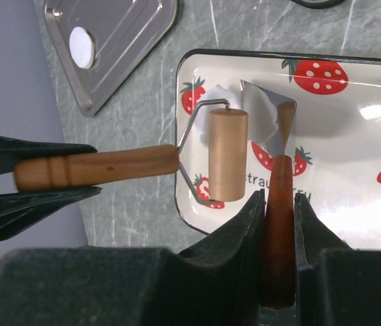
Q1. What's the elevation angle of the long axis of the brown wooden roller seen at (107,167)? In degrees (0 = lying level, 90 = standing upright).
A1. 67 degrees

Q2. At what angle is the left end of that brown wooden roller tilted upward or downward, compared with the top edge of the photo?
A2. 7 degrees downward

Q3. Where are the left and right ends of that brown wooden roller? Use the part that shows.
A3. (14,178) and (178,158)

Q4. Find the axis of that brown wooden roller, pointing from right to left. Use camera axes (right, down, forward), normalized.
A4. x=-0.95, y=0.13, z=-0.29

